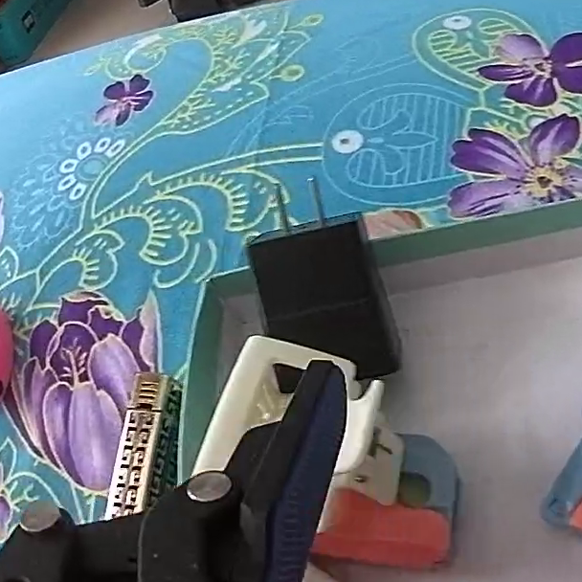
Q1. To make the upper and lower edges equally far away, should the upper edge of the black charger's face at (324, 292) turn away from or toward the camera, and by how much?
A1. Turn it away from the camera by 10°

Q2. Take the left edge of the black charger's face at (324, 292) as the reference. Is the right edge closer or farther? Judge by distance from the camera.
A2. Closer

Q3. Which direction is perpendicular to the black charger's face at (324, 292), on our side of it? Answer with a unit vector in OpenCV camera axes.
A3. x=-0.21, y=0.18, z=-0.96

